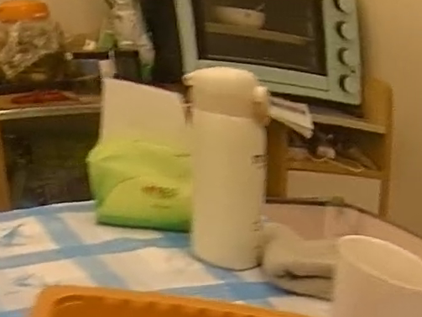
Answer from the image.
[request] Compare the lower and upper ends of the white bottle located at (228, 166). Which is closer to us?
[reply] Upper
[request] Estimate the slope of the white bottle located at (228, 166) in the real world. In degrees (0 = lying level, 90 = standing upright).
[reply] 89 degrees
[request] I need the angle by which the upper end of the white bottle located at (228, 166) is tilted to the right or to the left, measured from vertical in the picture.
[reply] 0 degrees
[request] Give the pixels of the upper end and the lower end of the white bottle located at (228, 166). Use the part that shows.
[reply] (225, 66) and (224, 268)
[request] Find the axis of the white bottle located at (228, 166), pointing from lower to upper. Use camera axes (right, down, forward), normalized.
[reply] (0.07, -0.97, -0.22)
